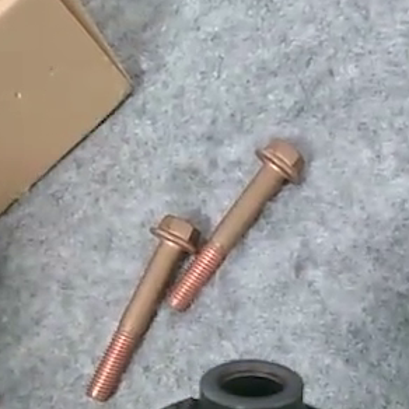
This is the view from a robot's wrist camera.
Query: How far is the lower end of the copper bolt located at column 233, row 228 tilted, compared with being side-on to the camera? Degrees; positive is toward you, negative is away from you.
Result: 3
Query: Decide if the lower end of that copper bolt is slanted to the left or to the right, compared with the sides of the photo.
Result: left
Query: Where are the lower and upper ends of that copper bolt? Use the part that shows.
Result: column 174, row 308 and column 292, row 145
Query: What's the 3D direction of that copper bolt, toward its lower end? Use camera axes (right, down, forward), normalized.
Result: x=-0.59, y=0.80, z=-0.06
